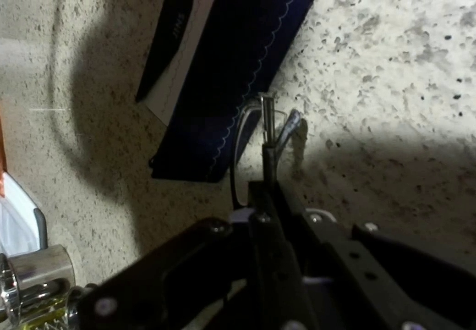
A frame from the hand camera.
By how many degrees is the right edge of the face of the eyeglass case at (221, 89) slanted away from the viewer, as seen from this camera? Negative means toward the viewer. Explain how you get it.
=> Normal (right, down, forward): (0.40, 0.60, -0.70)
Result: 24
